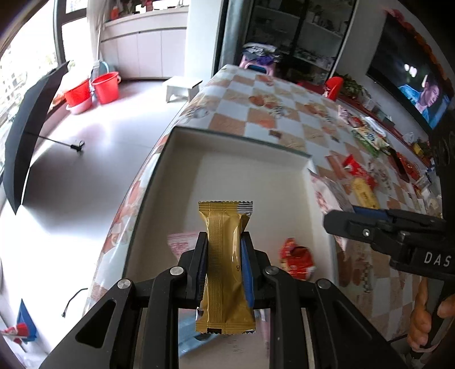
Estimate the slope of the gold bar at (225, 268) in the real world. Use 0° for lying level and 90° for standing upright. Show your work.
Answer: Ends: lower (225, 334); upper (224, 200)
Axis, upper to lower (right, down, forward): [0.02, 0.76, -0.65]
Up: [0.17, -0.58, -0.80]
Result: 5 degrees
